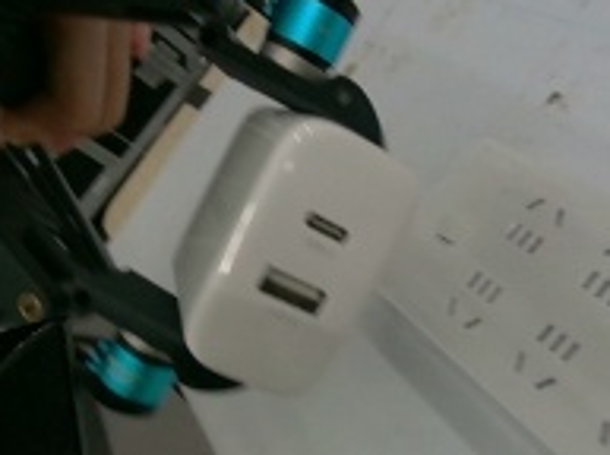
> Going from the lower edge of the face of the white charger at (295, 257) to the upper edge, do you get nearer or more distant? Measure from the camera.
Nearer.
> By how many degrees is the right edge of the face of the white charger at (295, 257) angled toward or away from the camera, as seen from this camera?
Away from the camera by 11°.
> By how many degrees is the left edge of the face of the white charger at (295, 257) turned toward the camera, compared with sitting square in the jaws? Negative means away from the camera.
14
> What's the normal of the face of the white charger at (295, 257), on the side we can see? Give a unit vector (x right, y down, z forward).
[0.20, 0.17, -0.96]
